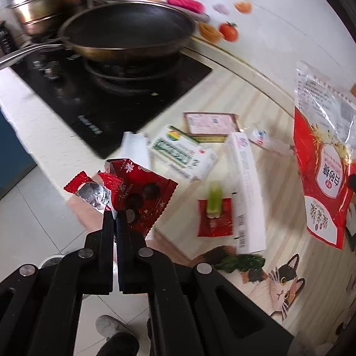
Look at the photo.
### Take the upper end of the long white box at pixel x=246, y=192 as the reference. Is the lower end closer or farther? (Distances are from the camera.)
Closer.

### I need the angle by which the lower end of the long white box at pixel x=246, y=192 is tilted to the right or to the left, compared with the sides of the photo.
To the right by 8 deg.

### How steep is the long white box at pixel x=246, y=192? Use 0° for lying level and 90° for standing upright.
2 deg.

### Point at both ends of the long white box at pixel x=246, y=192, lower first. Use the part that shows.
x=250, y=253 and x=233, y=132

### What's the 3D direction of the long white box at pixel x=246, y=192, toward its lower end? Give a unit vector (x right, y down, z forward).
[0.04, 0.92, -0.40]

